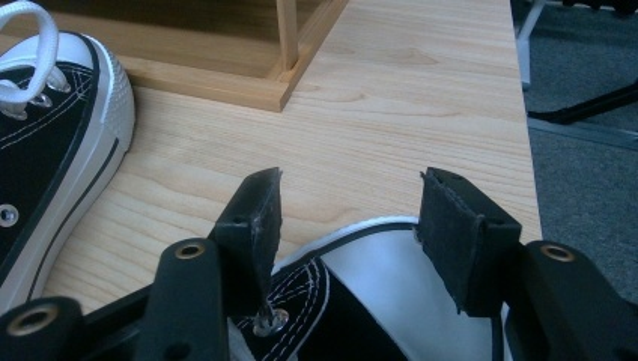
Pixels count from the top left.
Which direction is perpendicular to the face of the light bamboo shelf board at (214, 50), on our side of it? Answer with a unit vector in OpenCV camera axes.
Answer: (-0.02, -0.66, -0.75)
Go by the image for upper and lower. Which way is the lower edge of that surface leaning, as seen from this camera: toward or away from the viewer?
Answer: toward the viewer
